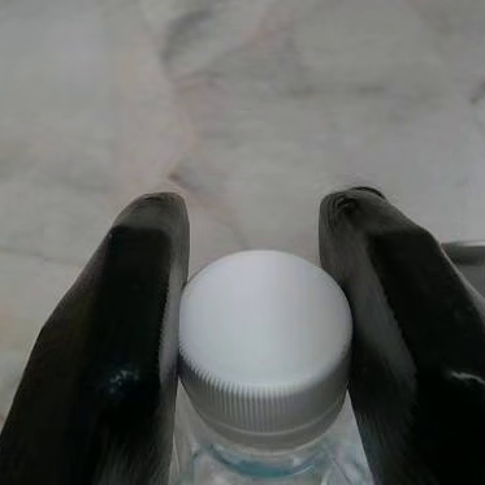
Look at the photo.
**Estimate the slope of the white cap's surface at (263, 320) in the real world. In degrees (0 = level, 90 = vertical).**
51°

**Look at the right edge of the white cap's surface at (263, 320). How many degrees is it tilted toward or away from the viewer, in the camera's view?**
0°

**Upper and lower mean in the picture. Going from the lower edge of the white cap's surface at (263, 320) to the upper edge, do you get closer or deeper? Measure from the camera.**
deeper

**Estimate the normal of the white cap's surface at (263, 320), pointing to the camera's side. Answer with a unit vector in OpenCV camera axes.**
x=-0.03, y=-0.75, z=-0.66

